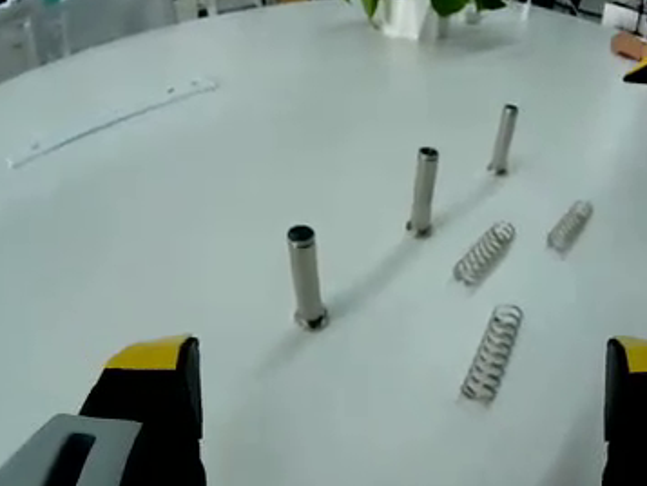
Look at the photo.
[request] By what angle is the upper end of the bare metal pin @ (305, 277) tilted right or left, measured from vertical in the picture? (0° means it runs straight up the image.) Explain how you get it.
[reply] Ends: upper (299, 225); lower (313, 329)
Result: left by 7°
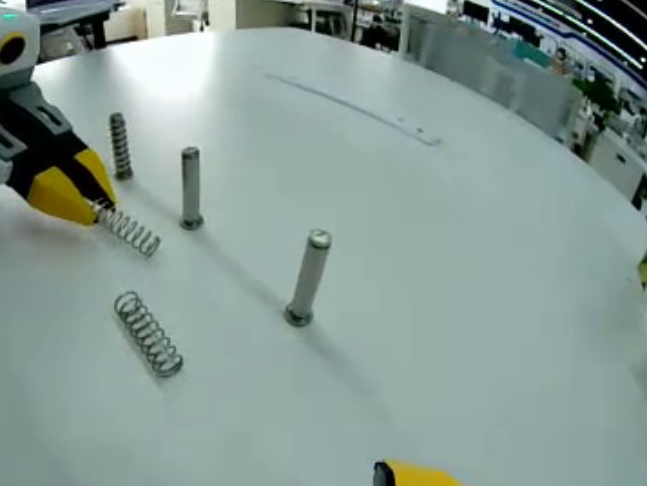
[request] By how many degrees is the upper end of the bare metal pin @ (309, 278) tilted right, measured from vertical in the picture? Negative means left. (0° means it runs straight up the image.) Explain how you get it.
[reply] Ends: upper (322, 229); lower (295, 325)
Result: 15
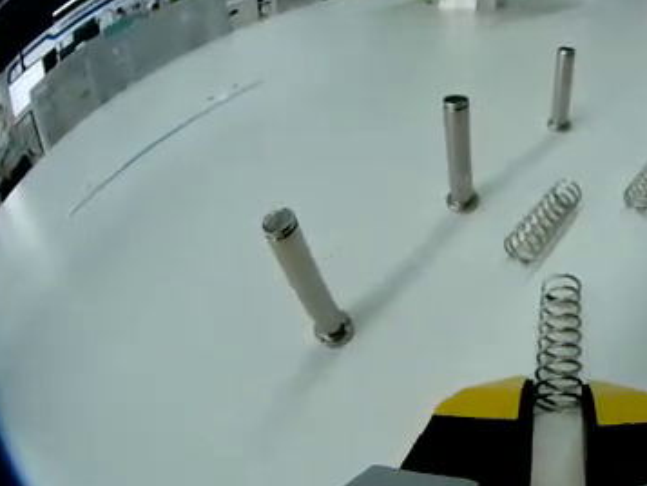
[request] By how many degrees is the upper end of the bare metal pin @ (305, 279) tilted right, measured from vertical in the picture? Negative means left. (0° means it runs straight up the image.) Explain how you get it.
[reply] Ends: upper (271, 211); lower (344, 343)
Result: -29
